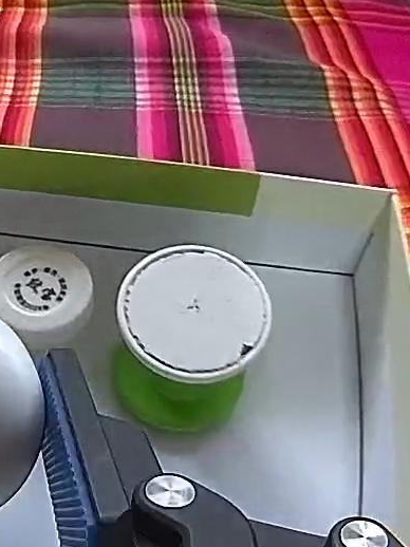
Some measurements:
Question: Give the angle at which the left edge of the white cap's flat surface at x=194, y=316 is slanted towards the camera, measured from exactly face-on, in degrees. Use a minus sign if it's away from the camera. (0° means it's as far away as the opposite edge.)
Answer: 8

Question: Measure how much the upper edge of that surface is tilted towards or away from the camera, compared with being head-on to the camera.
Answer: 30° away from the camera.

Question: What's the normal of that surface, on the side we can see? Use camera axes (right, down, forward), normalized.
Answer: [0.13, -0.55, -0.83]

